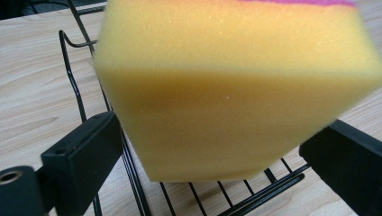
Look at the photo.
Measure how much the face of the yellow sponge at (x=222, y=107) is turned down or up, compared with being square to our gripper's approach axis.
40° down
